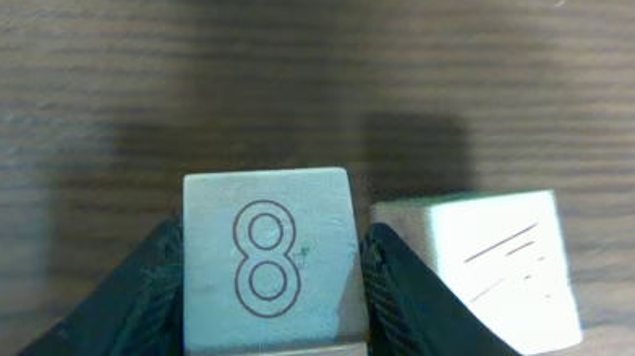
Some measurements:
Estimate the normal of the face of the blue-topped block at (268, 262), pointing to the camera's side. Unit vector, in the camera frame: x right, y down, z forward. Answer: x=0.19, y=-0.28, z=-0.94
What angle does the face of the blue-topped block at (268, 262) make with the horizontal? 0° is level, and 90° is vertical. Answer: 16 degrees.
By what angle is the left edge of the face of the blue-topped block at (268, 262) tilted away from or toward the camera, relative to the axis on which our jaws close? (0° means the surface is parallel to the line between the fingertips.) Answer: 6 degrees toward.
